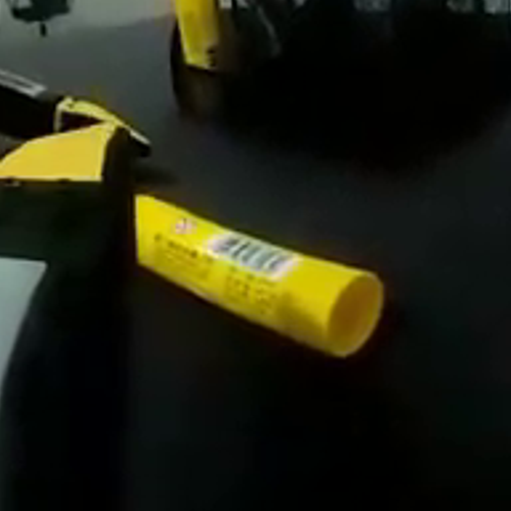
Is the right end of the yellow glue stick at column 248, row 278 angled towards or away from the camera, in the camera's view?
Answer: towards the camera
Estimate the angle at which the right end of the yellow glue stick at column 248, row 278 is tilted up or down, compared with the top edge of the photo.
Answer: 23 degrees down
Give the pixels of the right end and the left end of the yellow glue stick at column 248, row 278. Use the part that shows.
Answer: column 376, row 324 and column 126, row 217
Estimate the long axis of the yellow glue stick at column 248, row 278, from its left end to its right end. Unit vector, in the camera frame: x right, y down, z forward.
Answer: x=0.71, y=0.29, z=-0.65
